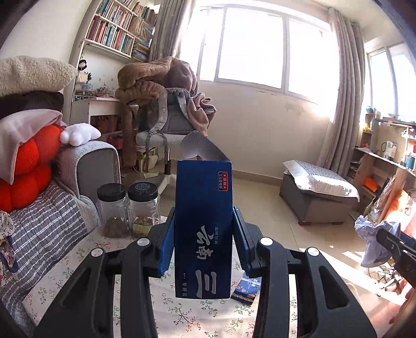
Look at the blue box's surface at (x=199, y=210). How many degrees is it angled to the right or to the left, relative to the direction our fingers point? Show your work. Normal (right, down, forward): [0.04, -0.32, -0.95]
Fingers: [-0.03, -0.25, 0.97]
Result: right by 1°
